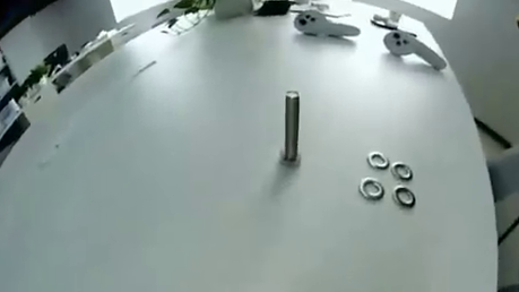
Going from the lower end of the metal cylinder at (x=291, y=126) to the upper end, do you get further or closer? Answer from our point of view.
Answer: closer
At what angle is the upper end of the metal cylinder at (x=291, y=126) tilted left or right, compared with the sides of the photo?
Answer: right by 2°
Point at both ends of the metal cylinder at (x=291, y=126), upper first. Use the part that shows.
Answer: (x=292, y=92) and (x=290, y=162)
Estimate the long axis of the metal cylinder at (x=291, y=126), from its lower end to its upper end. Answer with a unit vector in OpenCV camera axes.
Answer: x=-0.09, y=-0.73, z=-0.68
